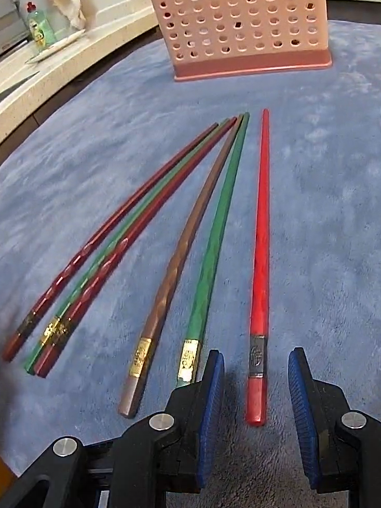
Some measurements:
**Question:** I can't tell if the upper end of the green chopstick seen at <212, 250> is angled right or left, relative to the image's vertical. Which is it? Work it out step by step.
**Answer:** Ends: upper <246, 113>; lower <185, 389>
Result: Right.

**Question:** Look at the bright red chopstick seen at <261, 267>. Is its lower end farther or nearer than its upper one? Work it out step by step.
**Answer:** Ends: lower <256, 426>; upper <265, 109>
Axis, upper to lower (right, down, forward): (-0.15, 0.81, -0.57)
Result: Nearer.

